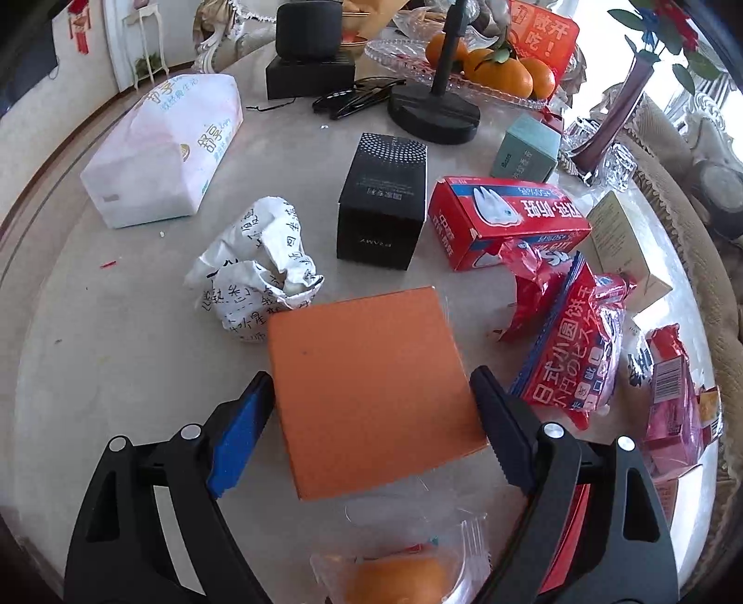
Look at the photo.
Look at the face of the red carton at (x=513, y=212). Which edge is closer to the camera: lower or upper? lower
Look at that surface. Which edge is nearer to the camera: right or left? left
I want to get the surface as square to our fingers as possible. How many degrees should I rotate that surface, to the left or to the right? turn it left by 7°
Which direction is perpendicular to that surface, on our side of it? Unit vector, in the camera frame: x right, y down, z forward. (0.10, -0.45, -0.89)
